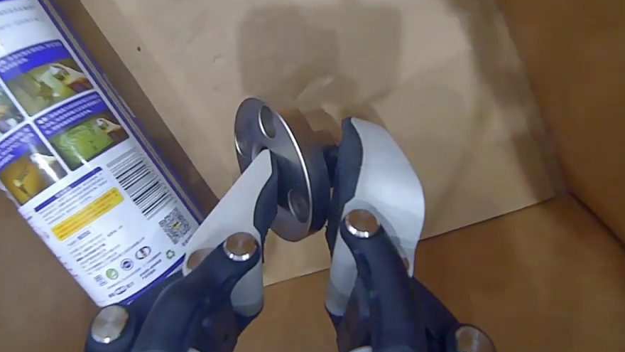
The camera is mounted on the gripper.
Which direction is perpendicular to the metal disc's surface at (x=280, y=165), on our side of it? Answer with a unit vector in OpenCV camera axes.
[-0.75, 0.23, -0.62]
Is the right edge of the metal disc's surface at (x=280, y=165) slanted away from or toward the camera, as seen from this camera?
toward
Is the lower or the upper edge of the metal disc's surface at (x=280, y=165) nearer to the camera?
upper
